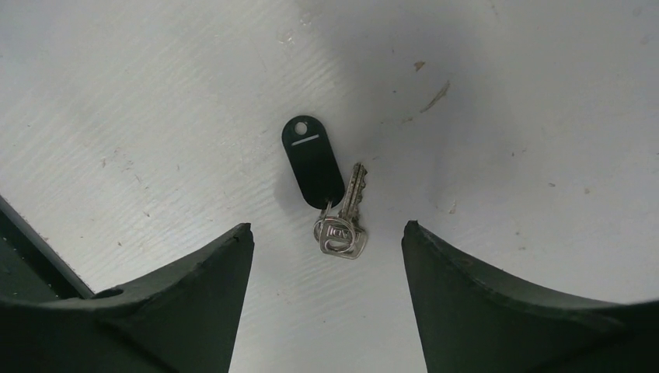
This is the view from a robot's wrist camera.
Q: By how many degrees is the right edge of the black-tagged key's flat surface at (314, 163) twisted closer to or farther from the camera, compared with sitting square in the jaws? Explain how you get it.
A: Normal (right, down, forward): x=-0.10, y=0.29, z=-0.95
Line between the fingertips: x=1.00, y=0.00, z=-0.01
Result: 6° closer to the camera
